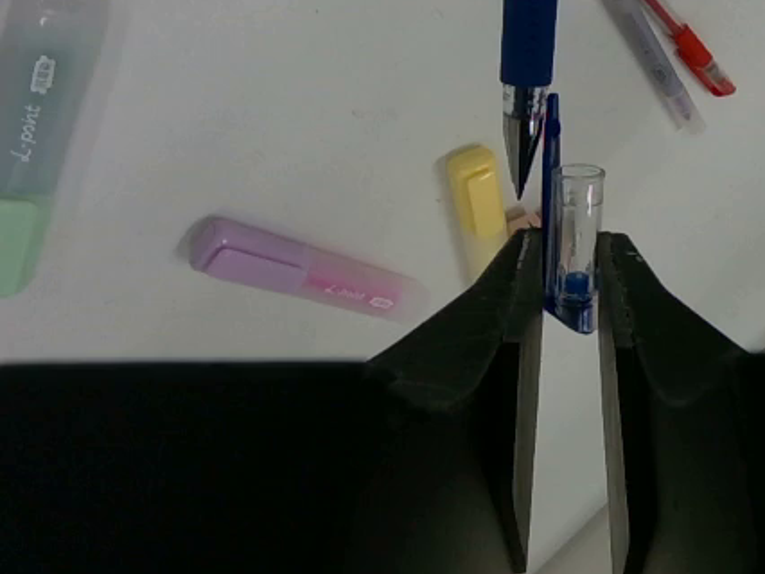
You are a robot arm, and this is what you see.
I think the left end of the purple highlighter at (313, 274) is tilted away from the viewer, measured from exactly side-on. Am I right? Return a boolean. False
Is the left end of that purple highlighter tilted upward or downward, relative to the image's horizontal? Up.
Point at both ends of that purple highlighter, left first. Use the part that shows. (193, 240) and (424, 306)
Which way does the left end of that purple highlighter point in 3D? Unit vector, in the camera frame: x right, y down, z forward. x=-0.74, y=-0.23, z=-0.63
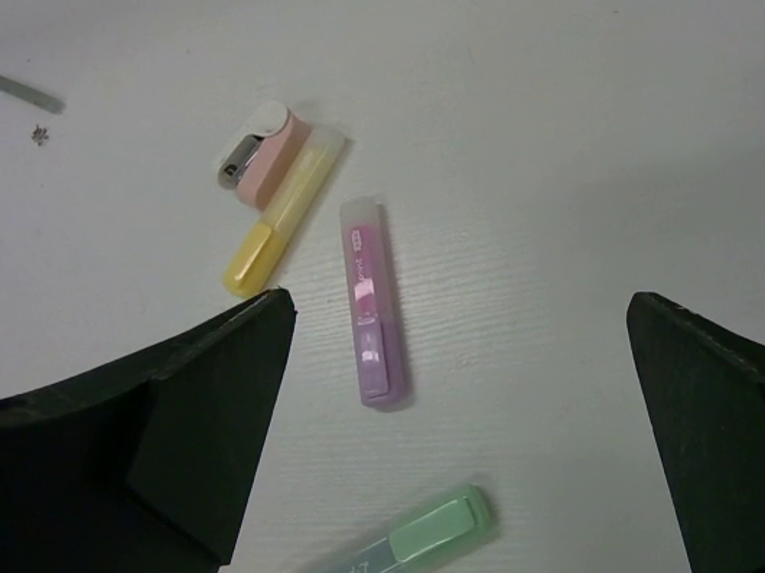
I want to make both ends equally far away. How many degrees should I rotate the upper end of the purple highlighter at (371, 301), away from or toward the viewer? Turn it toward the viewer by 19 deg.
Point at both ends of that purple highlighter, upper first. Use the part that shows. (358, 198) and (384, 408)
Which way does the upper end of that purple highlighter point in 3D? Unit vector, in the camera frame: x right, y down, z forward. x=-0.13, y=-0.93, z=0.33
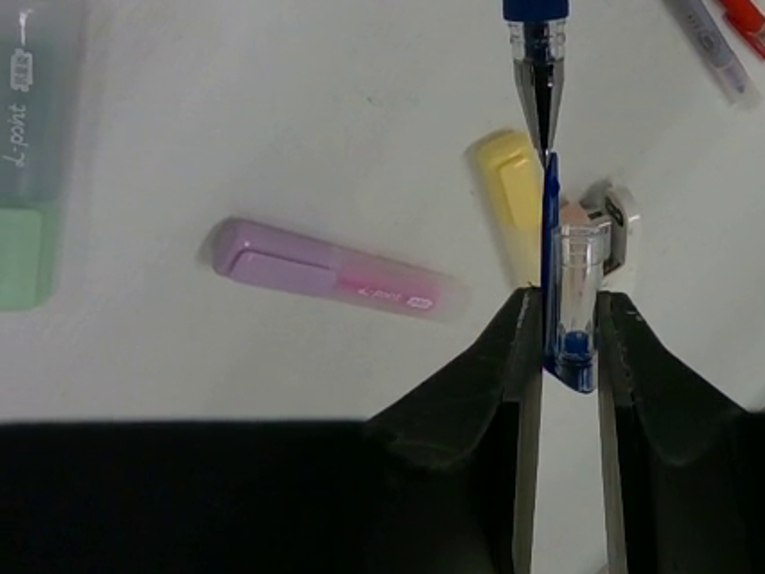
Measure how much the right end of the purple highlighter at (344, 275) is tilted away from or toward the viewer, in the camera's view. Away by 32 deg.
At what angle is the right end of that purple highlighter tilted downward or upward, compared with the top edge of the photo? Down by 14 deg.
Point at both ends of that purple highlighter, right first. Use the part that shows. (465, 305) and (213, 244)
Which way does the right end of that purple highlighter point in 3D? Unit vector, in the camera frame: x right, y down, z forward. x=0.80, y=0.21, z=0.56
